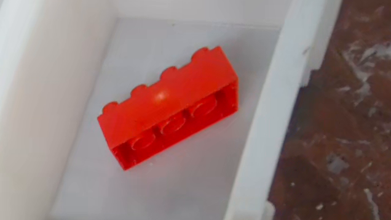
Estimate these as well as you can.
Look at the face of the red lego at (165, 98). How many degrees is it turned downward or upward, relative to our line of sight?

Up by 27 degrees

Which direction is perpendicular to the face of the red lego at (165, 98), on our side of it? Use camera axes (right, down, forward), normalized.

[-0.09, -0.43, -0.90]

